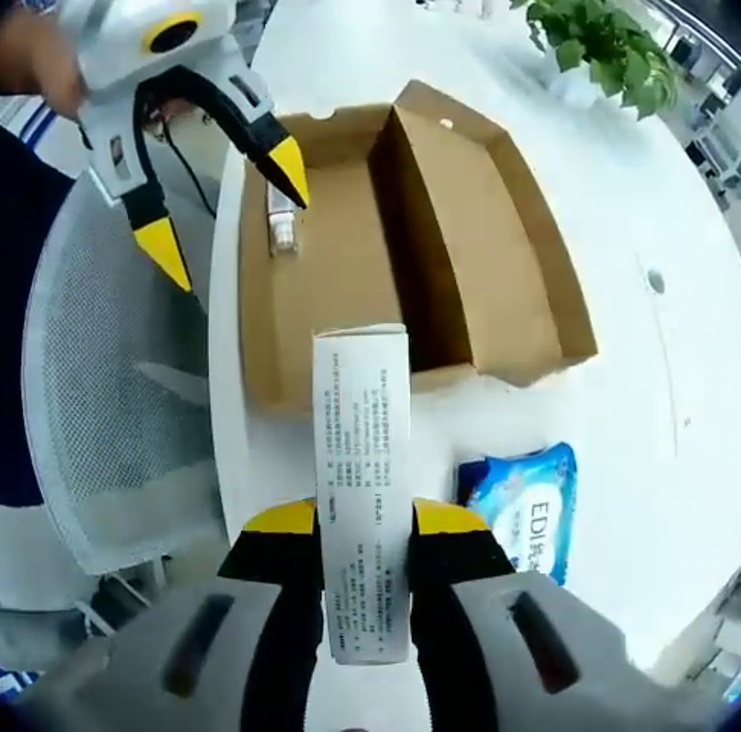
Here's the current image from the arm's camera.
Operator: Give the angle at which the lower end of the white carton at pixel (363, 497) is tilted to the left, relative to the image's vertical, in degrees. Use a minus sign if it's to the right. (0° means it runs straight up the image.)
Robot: -2
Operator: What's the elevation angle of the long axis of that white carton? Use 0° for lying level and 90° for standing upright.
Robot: 3 degrees.
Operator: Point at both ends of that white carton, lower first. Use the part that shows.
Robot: (371, 663) and (357, 326)
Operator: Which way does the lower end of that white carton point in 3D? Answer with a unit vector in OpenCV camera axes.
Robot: (0.04, 0.99, -0.14)
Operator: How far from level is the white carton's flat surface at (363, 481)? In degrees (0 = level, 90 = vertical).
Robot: 6 degrees.
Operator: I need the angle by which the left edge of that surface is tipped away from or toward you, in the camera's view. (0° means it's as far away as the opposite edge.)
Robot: 5 degrees away.
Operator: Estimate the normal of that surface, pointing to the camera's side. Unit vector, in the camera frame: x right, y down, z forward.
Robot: (-0.07, -0.13, -0.99)
